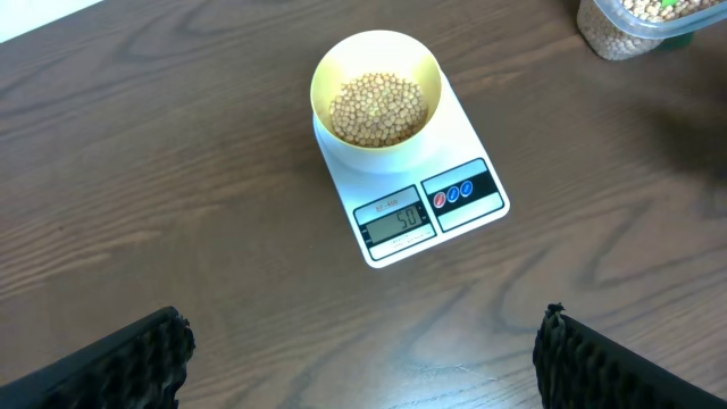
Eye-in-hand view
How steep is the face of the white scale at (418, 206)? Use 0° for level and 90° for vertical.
6°.
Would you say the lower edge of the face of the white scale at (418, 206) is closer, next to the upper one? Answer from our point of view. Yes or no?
Yes.
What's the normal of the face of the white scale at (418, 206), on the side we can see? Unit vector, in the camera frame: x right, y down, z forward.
x=-0.05, y=-0.16, z=-0.99
